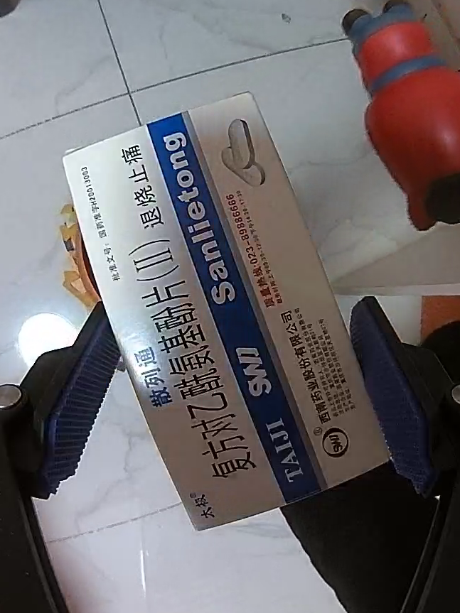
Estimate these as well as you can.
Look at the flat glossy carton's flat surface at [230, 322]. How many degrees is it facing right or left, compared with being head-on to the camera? Right by 3°.
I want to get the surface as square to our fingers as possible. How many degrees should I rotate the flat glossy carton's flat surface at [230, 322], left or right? Turn it left by 2°.
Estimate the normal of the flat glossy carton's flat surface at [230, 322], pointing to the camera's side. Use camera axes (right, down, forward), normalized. (0.04, -0.01, -1.00)
